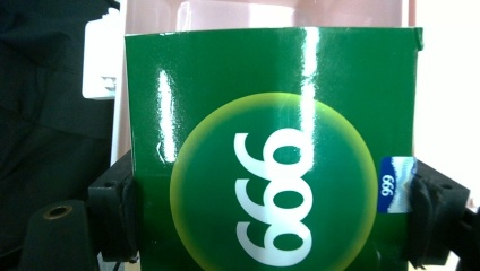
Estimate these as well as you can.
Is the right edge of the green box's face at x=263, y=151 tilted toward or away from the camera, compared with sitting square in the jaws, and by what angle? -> 1° toward.
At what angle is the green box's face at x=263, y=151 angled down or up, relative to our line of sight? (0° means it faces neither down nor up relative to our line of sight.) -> 12° down.
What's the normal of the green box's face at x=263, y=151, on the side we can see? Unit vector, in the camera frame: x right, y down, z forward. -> x=-0.02, y=0.15, z=-0.99
